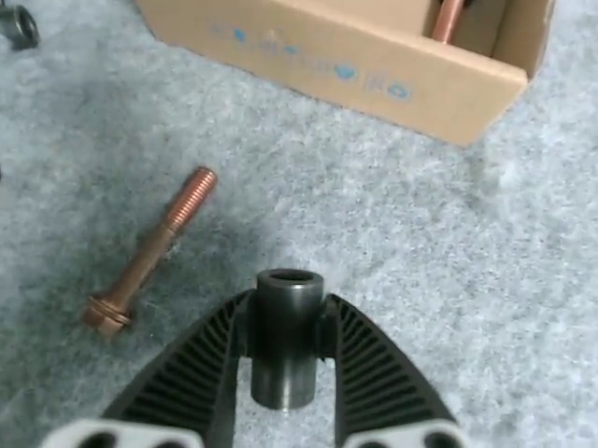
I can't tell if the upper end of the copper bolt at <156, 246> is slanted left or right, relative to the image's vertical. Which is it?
right
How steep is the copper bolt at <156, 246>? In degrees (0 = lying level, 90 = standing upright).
3 degrees
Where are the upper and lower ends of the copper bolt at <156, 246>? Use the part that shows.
<210, 170> and <95, 330>
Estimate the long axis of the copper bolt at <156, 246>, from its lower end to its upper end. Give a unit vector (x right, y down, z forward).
x=0.50, y=-0.82, z=0.29
